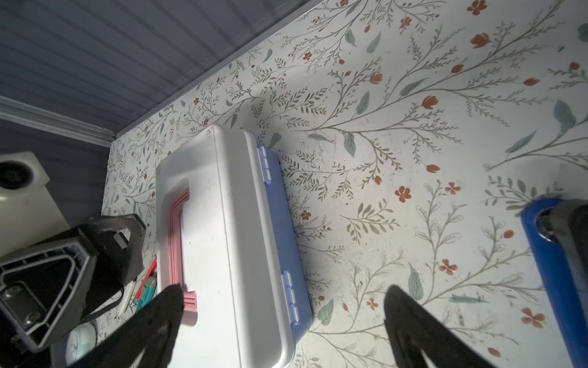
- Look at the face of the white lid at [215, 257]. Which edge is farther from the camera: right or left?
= The left edge.
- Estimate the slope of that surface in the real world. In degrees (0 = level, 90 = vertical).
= 1 deg.
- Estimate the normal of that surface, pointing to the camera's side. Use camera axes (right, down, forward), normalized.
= x=-0.49, y=-0.13, z=-0.86
